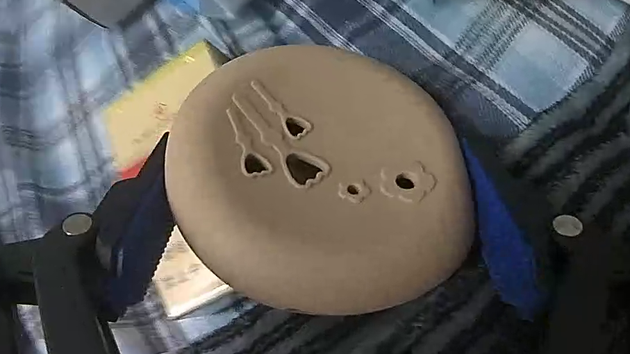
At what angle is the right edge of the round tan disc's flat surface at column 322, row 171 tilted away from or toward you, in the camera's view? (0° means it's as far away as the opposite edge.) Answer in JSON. {"direction": "away", "degrees": 7}
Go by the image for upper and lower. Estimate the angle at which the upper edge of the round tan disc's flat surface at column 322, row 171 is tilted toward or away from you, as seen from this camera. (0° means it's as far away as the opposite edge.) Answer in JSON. {"direction": "away", "degrees": 29}
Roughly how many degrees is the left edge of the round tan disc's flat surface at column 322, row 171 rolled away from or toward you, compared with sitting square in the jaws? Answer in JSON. {"direction": "toward", "degrees": 5}
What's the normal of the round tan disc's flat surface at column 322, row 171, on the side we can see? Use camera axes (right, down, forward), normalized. x=0.09, y=-0.47, z=-0.88
